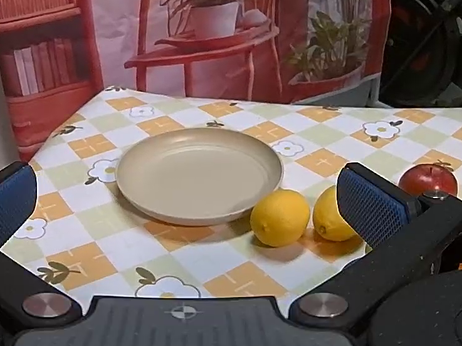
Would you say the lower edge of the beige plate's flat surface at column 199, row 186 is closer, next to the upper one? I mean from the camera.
Yep.
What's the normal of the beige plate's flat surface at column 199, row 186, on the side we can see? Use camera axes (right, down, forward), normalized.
x=0.02, y=-0.82, z=-0.58
